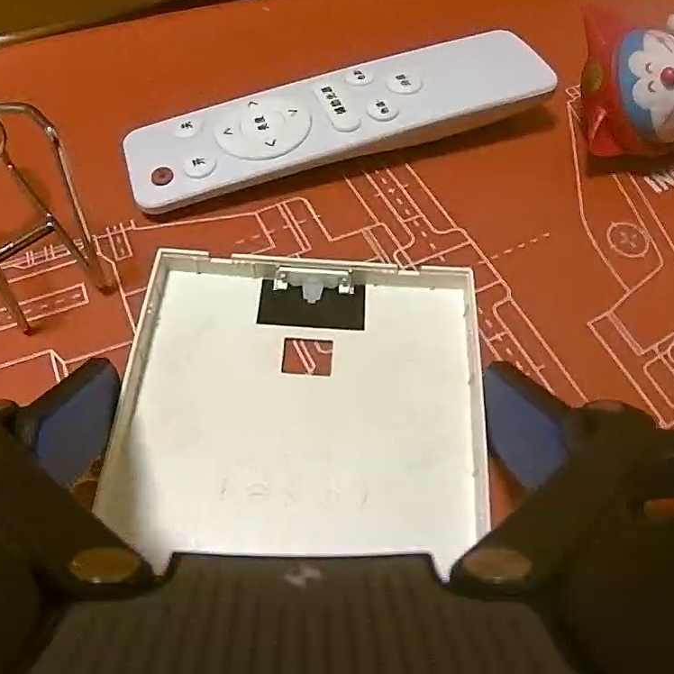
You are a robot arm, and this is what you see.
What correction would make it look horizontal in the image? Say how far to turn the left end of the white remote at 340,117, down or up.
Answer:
Turn it 16° up.
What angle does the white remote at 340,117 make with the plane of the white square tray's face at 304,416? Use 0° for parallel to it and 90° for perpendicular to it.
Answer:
5°.
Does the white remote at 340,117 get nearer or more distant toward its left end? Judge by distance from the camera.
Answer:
Nearer.
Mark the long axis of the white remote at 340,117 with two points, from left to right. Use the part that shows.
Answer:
129,181 and 551,58
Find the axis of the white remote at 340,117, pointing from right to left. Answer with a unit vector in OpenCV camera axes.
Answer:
x=-0.93, y=0.33, z=-0.14
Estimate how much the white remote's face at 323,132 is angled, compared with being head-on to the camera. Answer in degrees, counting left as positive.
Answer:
4
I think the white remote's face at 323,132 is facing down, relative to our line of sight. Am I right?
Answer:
No.
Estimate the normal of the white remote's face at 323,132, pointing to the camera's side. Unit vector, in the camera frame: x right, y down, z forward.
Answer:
x=-0.02, y=-0.45, z=-0.89
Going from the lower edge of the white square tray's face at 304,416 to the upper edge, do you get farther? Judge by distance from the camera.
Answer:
Yes.
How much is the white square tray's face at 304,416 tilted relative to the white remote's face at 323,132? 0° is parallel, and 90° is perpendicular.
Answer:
6°.
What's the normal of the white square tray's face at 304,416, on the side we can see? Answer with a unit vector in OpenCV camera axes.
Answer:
x=0.04, y=-0.53, z=-0.85
